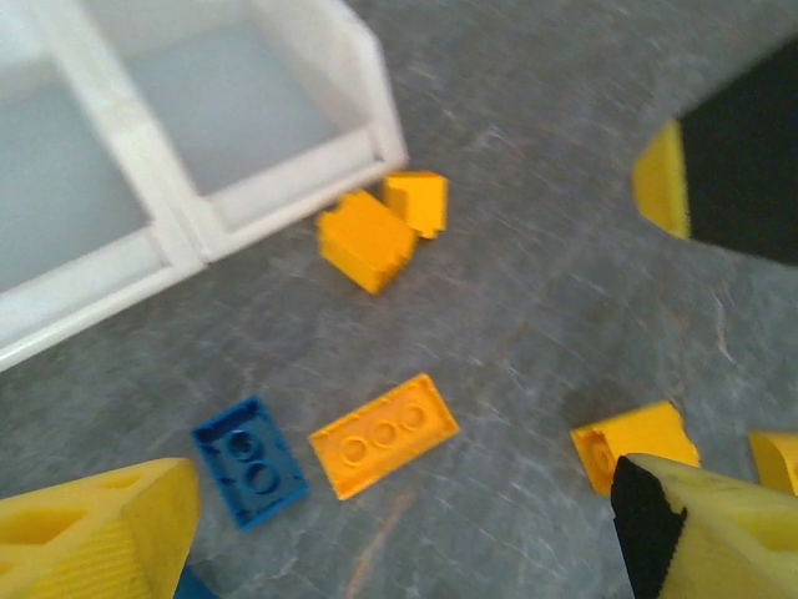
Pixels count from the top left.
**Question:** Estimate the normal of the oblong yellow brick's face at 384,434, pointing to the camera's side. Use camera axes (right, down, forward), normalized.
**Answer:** x=0.12, y=-0.34, z=-0.93

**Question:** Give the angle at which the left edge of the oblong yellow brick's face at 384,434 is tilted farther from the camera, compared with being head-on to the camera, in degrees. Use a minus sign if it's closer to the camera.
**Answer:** -5

